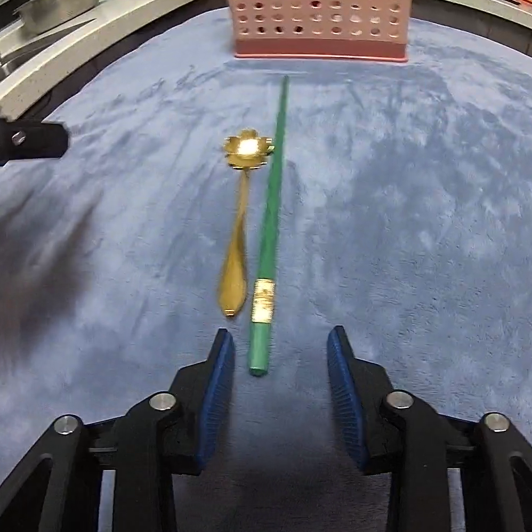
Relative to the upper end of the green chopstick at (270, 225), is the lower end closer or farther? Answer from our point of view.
Closer
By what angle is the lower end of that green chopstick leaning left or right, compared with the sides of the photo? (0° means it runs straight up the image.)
5° left
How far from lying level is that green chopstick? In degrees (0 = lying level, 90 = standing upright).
1°
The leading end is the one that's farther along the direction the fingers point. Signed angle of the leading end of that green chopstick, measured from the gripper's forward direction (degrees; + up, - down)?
40
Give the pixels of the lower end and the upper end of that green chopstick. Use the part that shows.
(257, 375) and (285, 76)
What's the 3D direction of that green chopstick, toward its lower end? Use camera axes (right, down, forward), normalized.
x=-0.08, y=0.83, z=-0.55
